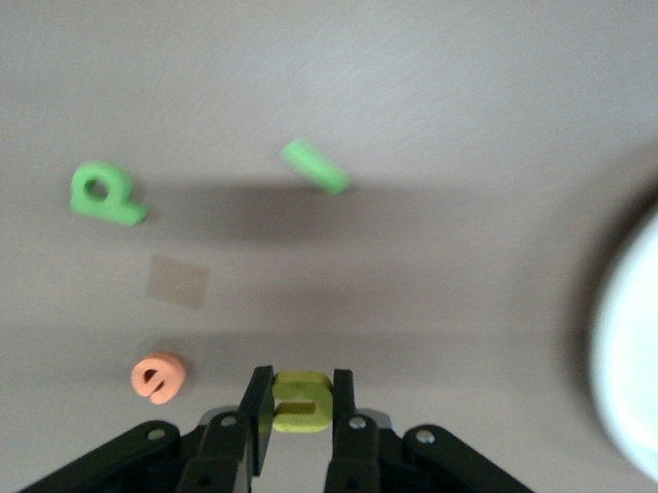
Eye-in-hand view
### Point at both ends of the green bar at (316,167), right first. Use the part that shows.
(345,190) and (287,143)

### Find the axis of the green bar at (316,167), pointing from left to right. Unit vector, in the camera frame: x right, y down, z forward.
[0.79, 0.61, 0.11]

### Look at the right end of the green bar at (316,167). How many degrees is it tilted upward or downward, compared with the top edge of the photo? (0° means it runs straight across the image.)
38° downward.

